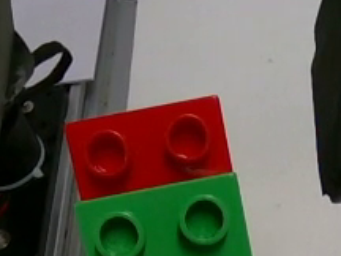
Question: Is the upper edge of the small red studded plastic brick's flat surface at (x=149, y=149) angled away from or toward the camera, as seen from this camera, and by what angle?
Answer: 16 deg away.

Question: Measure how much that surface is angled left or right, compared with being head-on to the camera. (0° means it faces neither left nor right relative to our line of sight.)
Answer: 5 deg left.

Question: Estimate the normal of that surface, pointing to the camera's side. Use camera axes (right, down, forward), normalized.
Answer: (-0.05, -0.31, -0.95)

